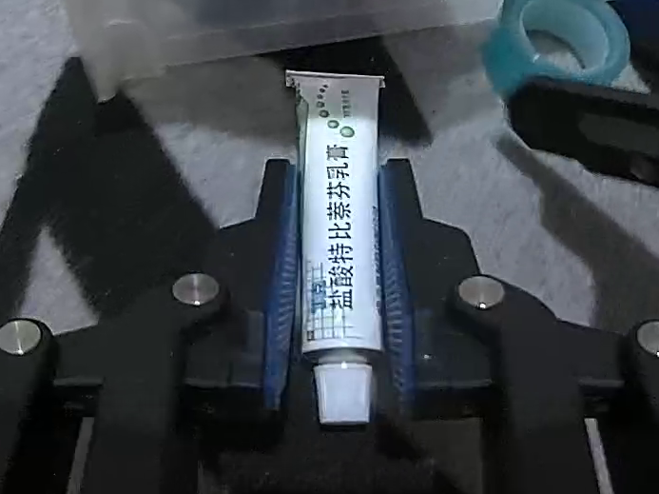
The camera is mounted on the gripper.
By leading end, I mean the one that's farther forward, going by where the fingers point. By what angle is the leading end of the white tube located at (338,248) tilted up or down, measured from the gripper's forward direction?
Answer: 36 deg up
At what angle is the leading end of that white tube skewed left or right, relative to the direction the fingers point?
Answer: 1 deg left
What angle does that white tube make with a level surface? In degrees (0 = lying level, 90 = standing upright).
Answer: 2 deg
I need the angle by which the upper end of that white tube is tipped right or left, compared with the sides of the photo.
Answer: 1 deg left
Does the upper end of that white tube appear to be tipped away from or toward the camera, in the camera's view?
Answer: away
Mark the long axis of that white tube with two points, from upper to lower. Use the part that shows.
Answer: (337,71) and (340,423)
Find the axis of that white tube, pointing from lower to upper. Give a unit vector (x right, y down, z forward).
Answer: x=0.00, y=-0.95, z=0.31
